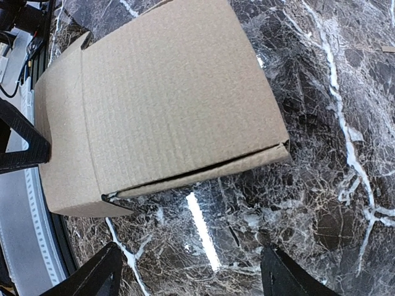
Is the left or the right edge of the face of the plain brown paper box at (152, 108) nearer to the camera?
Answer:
Right
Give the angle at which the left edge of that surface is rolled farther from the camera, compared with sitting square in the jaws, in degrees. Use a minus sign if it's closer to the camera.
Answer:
18
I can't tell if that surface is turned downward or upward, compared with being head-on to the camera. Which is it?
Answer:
Up
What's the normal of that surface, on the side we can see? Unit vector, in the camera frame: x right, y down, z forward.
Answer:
[-0.30, -0.09, -0.95]
